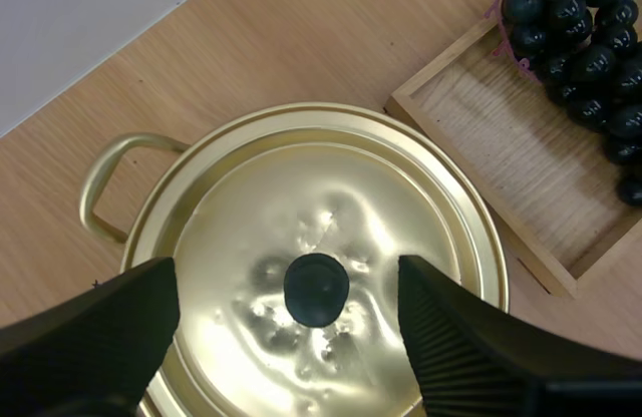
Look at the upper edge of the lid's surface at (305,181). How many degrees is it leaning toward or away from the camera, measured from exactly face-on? 10° away
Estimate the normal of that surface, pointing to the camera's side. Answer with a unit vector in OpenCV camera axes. [0.02, -0.10, -0.99]
